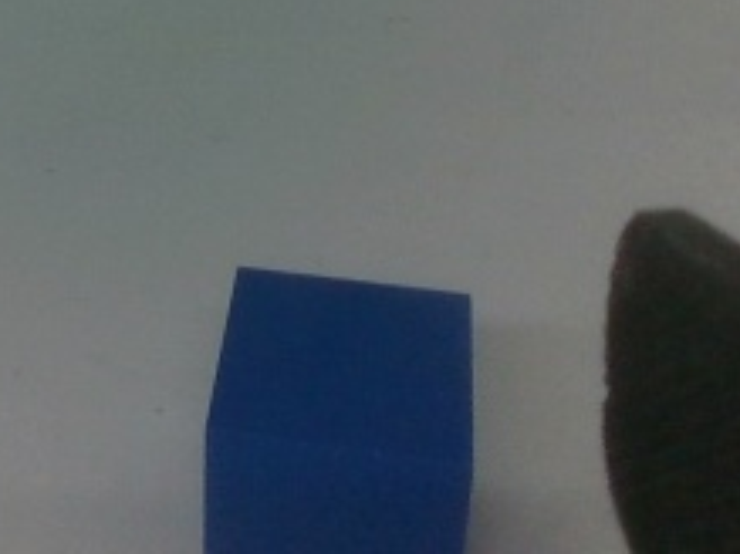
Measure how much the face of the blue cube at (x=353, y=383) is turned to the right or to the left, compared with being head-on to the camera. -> Right by 7 deg.
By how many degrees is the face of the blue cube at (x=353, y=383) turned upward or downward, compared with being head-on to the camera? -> Up by 47 deg.
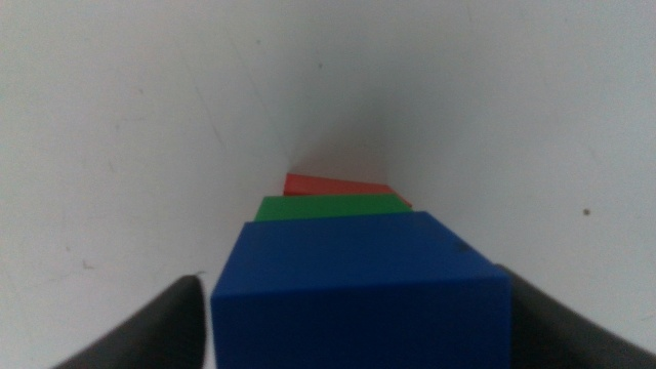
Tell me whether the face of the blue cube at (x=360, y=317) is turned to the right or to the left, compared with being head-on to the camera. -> Right.
